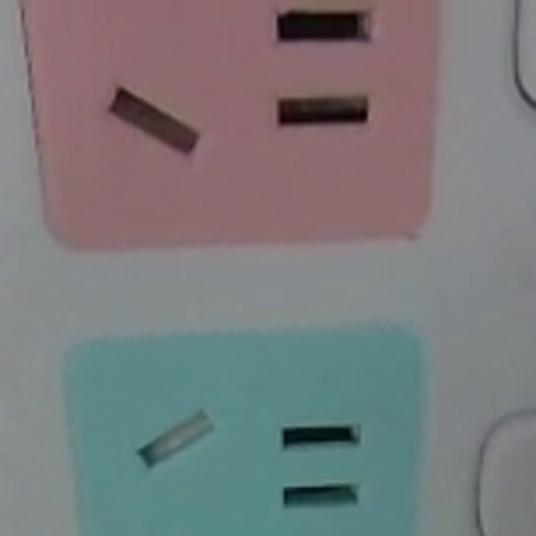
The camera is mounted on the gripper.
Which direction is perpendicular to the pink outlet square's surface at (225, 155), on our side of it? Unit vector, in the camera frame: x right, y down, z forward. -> (0.03, 0.36, -0.93)
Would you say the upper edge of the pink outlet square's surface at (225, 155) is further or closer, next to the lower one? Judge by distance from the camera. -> Closer
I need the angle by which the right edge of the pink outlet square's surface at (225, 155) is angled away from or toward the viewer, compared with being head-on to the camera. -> Away by 1°
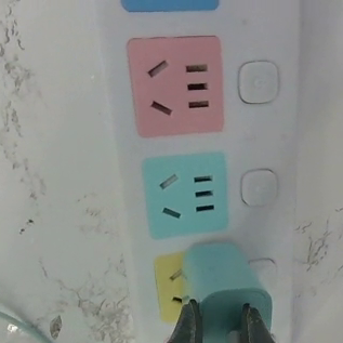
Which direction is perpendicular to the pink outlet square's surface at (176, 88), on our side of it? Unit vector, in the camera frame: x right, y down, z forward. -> (0.16, 0.22, -0.96)
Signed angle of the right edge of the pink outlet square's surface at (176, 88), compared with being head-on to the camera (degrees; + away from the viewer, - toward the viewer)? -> 10
